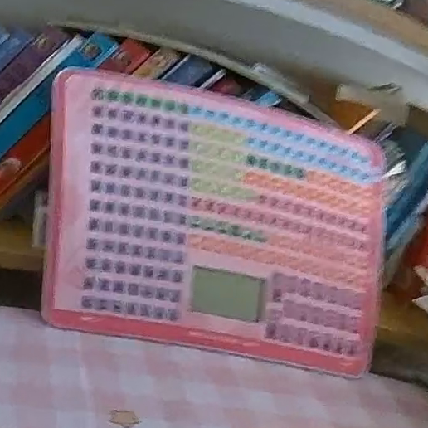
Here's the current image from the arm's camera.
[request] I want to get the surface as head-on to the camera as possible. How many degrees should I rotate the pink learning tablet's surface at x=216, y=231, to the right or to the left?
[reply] Turn it left by 20 degrees
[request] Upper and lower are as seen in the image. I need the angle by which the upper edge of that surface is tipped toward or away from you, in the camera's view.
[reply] Away by 4 degrees
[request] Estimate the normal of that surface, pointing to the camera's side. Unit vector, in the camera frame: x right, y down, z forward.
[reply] x=0.35, y=-0.09, z=-0.93
